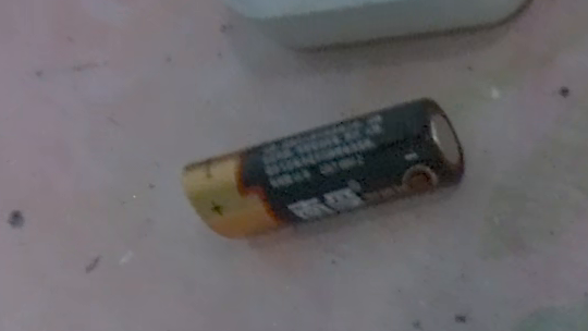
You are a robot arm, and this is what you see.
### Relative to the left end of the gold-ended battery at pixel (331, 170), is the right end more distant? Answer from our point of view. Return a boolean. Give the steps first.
Ends: right (456, 134); left (195, 211)
Axis, left to right (right, down, forward): x=0.78, y=-0.34, z=-0.53
Result: false

